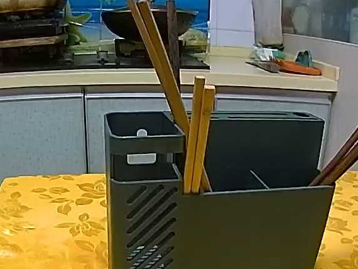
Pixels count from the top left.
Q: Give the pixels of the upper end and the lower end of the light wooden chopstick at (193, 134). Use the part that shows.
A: (200, 76) and (185, 193)
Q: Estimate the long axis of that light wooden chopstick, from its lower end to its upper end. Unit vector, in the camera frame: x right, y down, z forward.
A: [0.09, -0.84, -0.54]
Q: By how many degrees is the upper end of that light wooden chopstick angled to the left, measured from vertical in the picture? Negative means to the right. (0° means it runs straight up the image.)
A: -7
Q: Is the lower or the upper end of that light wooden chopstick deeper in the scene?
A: lower
